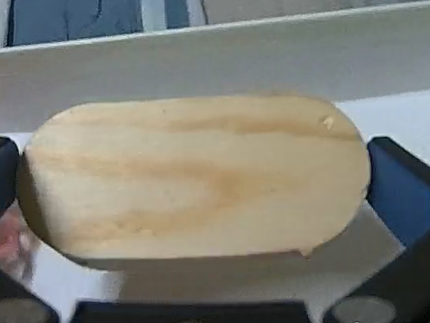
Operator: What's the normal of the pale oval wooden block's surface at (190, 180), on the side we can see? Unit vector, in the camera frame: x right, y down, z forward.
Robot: [0.03, -0.25, -0.97]
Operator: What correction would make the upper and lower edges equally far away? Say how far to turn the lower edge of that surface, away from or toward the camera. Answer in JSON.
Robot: {"turn": "away", "degrees": 12}
